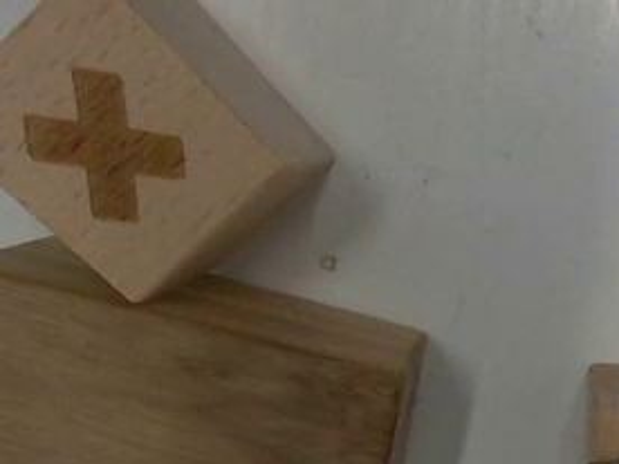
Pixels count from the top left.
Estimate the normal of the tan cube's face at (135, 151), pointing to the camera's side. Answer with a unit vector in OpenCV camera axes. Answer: [-0.23, 0.15, -0.96]
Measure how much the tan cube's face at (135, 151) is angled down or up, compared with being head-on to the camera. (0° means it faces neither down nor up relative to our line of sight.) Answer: 6 degrees down
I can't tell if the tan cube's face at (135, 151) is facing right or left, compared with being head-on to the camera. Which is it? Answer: left
